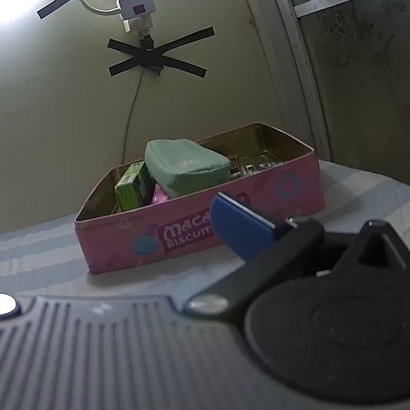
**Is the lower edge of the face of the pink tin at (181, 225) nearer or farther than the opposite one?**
Farther

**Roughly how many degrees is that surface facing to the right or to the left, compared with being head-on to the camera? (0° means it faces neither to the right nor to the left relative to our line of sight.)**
To the right by 1 degree

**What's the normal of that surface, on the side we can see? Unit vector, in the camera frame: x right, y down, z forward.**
(0.09, 0.34, -0.94)

